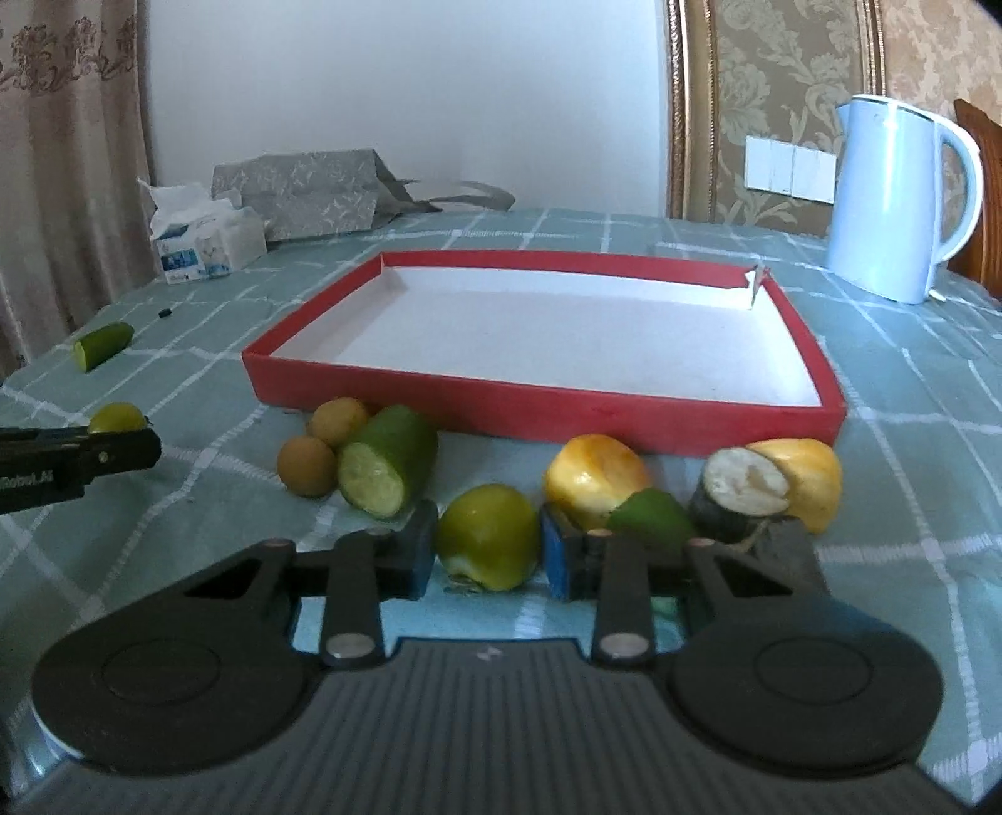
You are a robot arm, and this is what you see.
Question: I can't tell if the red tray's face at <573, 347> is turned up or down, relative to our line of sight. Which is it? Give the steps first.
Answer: Normal (right, down, forward): [-0.05, -0.81, -0.59]
Result: Up.

